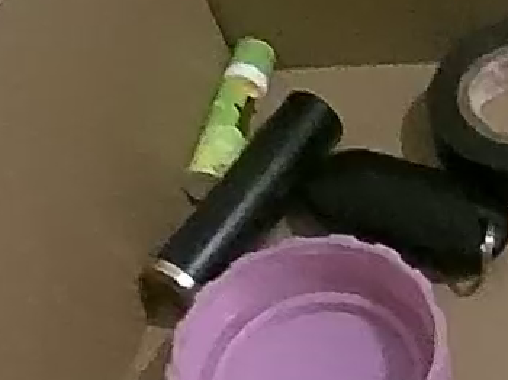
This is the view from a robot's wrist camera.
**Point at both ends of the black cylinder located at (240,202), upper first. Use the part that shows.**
(326,102) and (152,302)

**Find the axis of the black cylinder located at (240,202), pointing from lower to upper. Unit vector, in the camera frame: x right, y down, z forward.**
[0.59, -0.67, 0.45]

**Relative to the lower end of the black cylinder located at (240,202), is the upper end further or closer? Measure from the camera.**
Further

